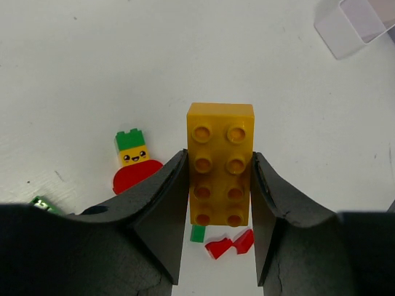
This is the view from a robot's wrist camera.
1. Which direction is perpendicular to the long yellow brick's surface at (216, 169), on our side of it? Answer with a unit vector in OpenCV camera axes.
[-0.12, 0.41, -0.90]
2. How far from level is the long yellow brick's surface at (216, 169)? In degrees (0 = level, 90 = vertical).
42 degrees.
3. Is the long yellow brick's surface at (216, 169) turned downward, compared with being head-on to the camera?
Yes.
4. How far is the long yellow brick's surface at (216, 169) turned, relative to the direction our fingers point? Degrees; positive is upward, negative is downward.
31
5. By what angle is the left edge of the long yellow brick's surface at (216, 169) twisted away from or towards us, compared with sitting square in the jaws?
0 degrees.
